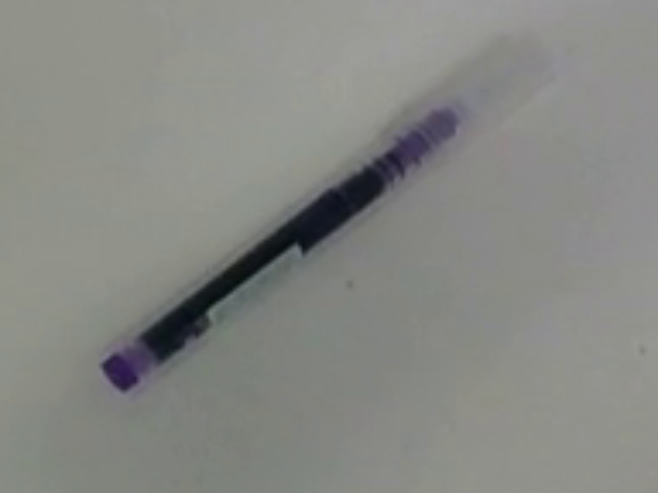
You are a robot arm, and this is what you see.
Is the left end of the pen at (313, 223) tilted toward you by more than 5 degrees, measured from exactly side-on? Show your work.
Ends: left (111, 382); right (539, 45)
Axis, right to left (right, down, forward): (-0.70, 0.60, -0.38)
Result: Yes.
